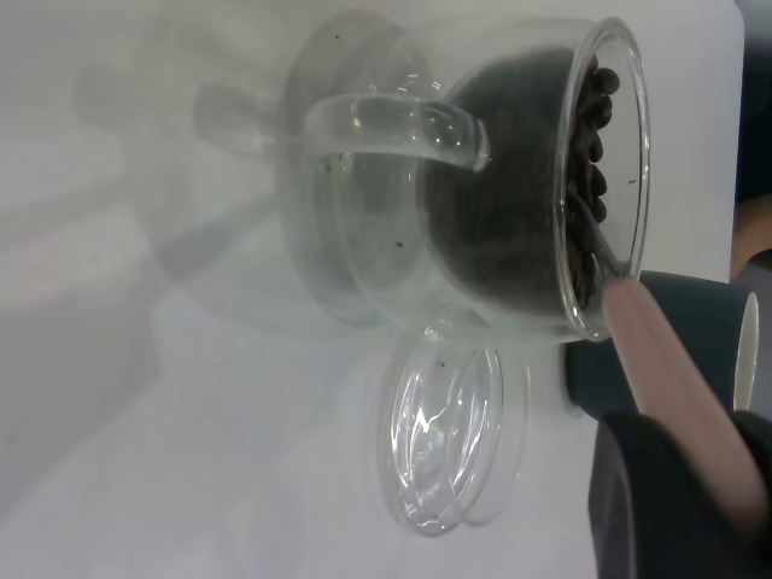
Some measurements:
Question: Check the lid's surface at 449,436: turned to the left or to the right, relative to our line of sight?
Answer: Right.

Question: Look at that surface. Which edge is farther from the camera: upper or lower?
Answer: Lower.

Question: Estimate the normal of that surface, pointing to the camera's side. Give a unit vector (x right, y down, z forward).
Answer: [0.83, 0.09, -0.55]

